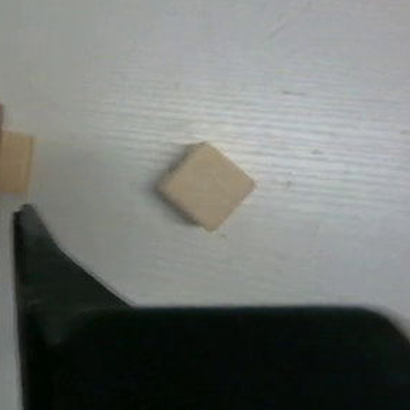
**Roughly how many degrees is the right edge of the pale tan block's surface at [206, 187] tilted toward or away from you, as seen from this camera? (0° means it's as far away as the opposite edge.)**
9 deg away

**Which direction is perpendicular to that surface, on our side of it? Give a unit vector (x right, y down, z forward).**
[0.16, 0.07, -0.99]

